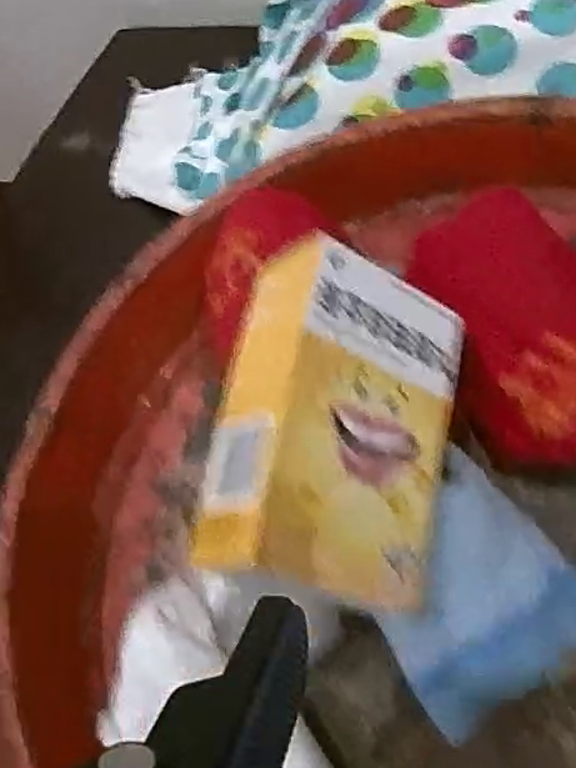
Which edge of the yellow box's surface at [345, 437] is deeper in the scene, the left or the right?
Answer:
The right edge
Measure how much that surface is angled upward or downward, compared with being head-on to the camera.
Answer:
Upward by 11°
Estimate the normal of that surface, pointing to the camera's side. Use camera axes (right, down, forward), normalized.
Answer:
[0.52, -0.21, -0.83]
